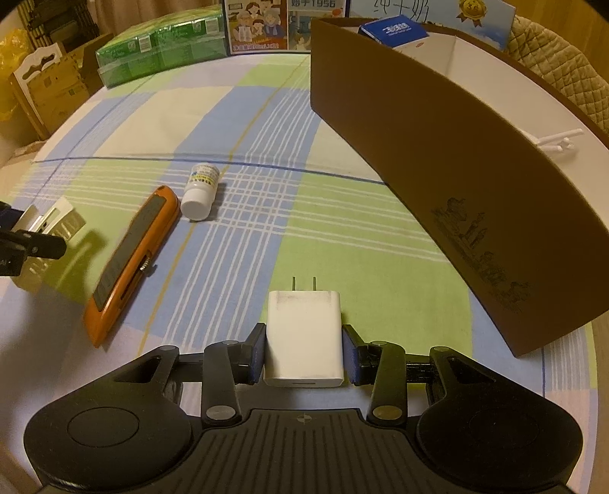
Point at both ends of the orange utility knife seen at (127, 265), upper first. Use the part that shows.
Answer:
(176, 193) and (87, 342)
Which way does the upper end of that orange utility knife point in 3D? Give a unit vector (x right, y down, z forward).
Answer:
[0.28, -0.78, 0.56]
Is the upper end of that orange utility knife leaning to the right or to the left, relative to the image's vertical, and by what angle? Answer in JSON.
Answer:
{"direction": "right", "degrees": 31}
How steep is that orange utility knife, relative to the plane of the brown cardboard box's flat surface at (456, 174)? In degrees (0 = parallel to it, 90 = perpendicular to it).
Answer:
42 degrees
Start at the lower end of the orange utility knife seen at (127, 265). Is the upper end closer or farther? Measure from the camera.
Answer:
Farther
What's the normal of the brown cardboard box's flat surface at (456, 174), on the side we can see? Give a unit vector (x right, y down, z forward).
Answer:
[-0.90, 0.37, -0.23]
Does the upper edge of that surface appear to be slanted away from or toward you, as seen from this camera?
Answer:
Toward
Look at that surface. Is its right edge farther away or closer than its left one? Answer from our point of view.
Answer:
Closer
